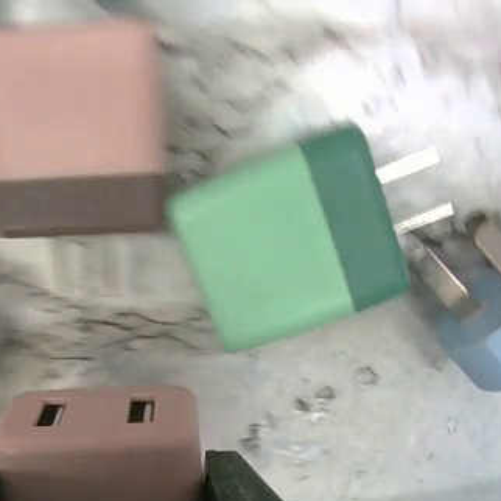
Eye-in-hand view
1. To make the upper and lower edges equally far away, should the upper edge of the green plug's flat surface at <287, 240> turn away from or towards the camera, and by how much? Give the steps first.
Normal (right, down, forward): x=0.05, y=0.12, z=-0.99
Result: turn it 6 degrees away from the camera
